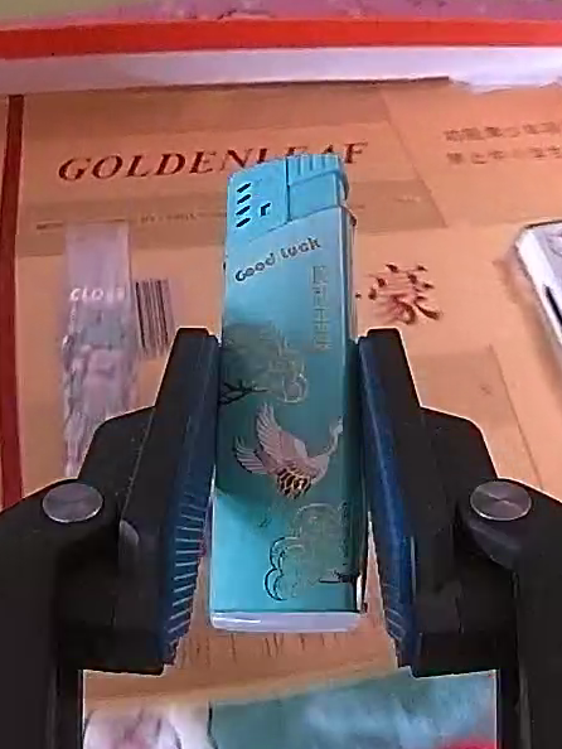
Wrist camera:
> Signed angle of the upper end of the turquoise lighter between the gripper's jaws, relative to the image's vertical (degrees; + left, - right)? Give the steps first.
Ends: upper (283, 154); lower (286, 631)
Result: 0
